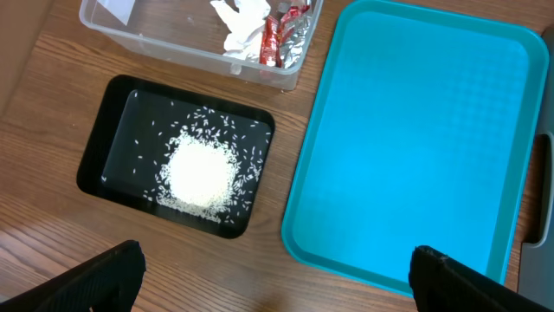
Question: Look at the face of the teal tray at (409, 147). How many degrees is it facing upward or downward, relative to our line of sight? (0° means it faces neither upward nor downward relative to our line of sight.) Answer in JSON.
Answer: {"direction": "up", "degrees": 8}

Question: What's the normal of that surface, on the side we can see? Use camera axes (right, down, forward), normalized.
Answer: [-0.09, -0.11, -0.99]

